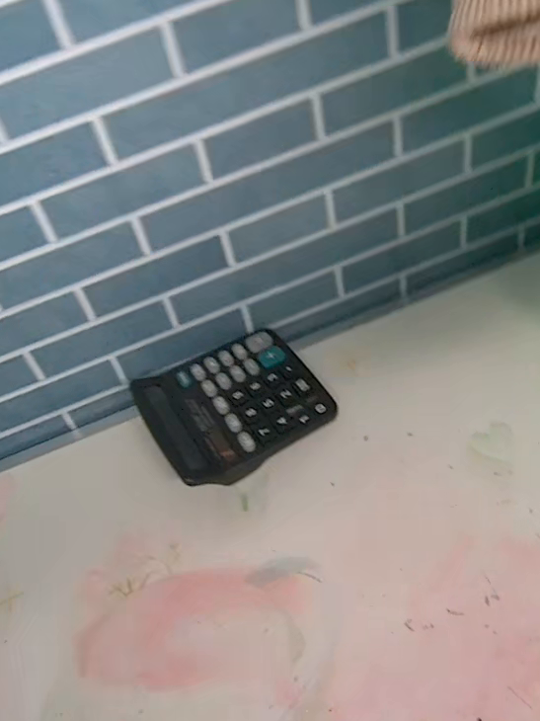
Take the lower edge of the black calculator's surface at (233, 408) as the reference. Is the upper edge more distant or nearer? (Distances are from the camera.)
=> More distant.
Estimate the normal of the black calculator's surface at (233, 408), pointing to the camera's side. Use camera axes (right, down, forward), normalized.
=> [-0.07, -0.62, -0.78]
